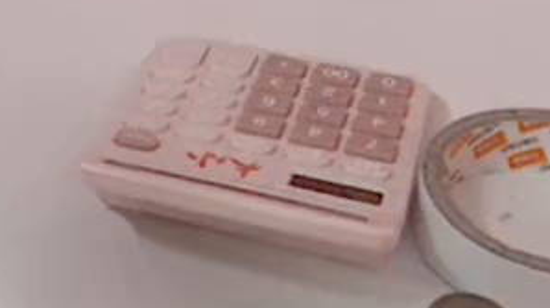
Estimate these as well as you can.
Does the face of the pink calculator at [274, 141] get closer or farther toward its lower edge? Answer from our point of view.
closer
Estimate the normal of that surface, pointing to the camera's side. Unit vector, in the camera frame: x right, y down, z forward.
x=0.12, y=-0.84, z=-0.53
